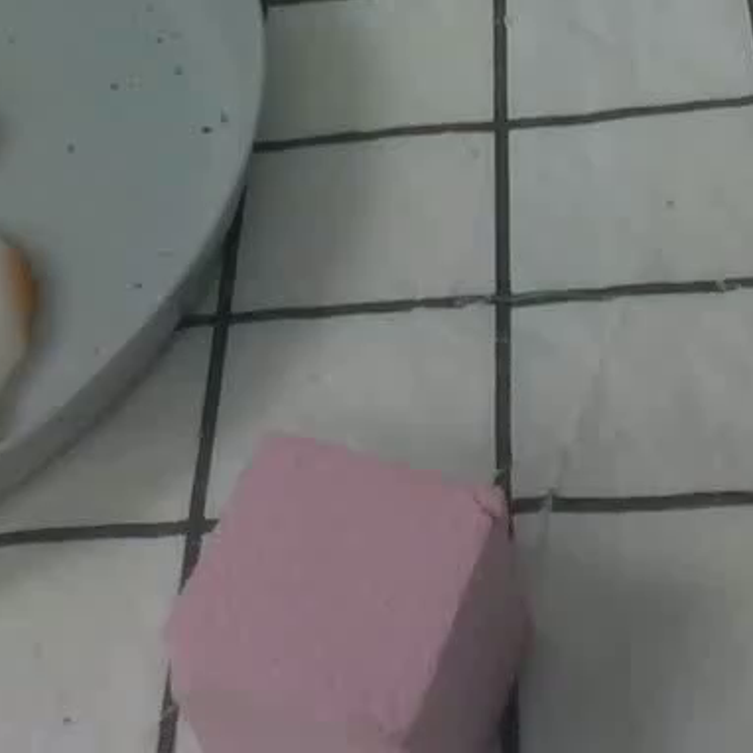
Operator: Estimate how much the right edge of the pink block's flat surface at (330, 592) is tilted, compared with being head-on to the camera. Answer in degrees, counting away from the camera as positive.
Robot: -15
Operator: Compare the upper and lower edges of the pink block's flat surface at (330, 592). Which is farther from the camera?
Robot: the upper edge
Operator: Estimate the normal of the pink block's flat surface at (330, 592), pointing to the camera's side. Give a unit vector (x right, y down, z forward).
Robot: x=-0.21, y=-0.56, z=-0.80
